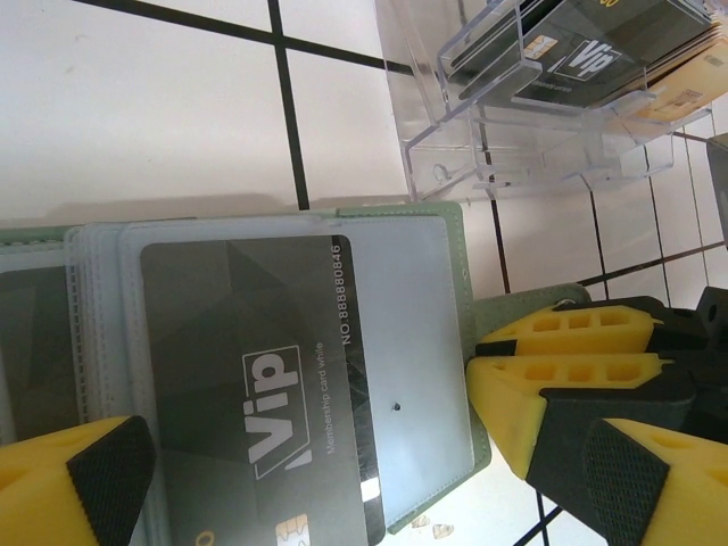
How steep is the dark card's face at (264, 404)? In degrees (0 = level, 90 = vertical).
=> 2 degrees
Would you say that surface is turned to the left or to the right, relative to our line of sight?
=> To the right
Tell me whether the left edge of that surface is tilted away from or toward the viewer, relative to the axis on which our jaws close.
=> Toward the viewer
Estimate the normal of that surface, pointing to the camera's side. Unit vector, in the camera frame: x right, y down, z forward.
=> [0.64, -0.08, -0.77]
